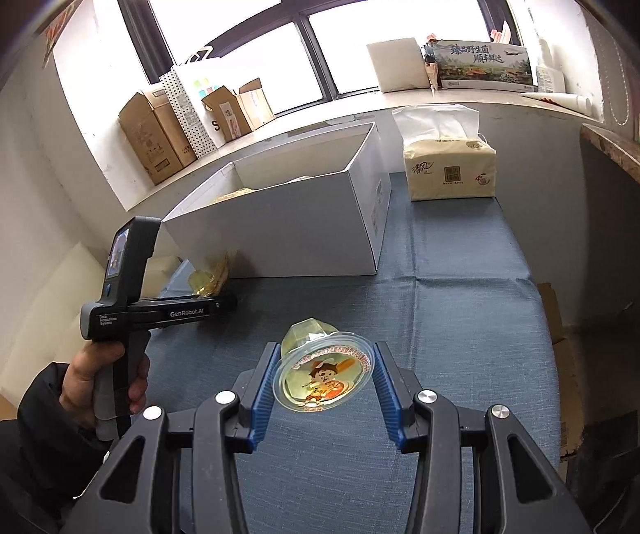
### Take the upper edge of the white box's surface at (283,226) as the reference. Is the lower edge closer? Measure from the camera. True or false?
False.

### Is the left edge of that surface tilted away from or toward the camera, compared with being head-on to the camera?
Away.

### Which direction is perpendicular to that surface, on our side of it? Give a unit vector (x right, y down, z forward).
[-0.28, 0.69, -0.66]

